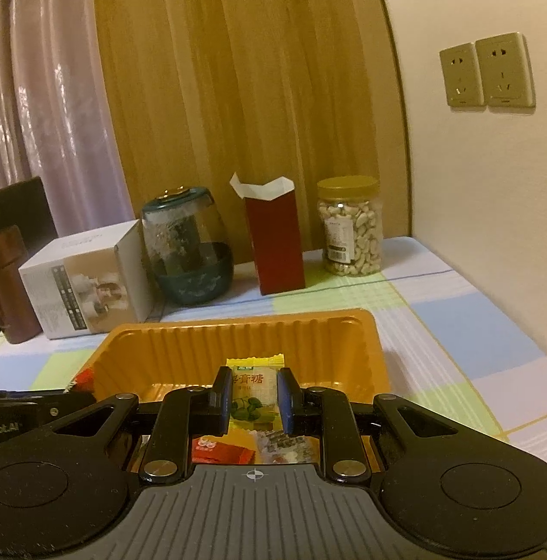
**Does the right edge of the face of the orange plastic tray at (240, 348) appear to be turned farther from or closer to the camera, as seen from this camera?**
Closer

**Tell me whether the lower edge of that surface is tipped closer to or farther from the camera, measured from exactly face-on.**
Farther

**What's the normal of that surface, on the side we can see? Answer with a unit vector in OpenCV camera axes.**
[-0.15, 0.21, -0.97]

